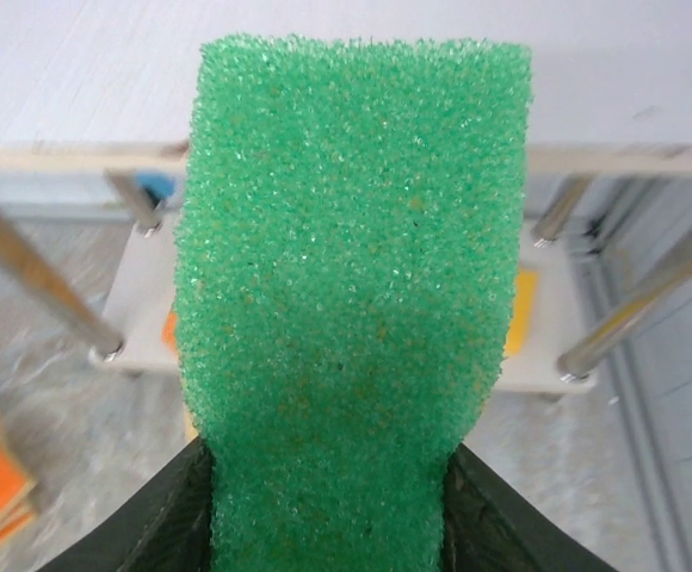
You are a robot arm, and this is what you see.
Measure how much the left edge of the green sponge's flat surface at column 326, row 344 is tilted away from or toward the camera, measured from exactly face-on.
1 deg toward the camera.
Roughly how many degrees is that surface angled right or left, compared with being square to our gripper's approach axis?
1 deg right.
